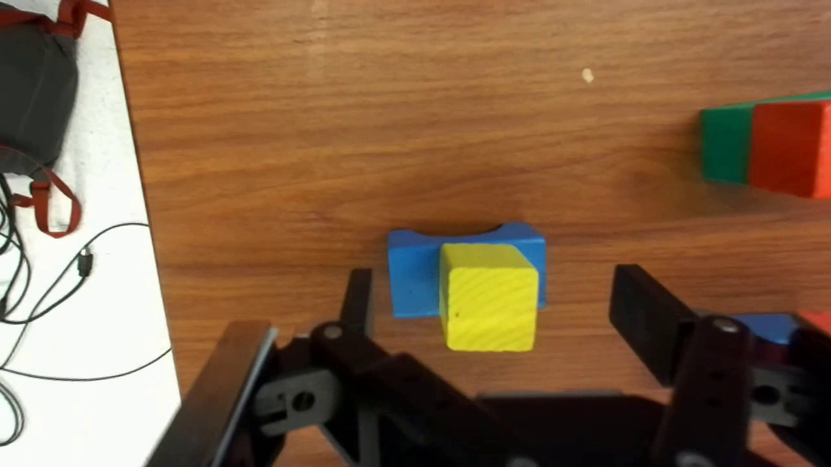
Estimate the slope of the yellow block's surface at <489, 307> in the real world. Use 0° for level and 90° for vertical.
4 degrees
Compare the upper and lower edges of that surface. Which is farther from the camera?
the lower edge
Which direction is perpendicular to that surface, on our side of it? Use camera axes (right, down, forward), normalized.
x=-0.05, y=0.20, z=-0.98
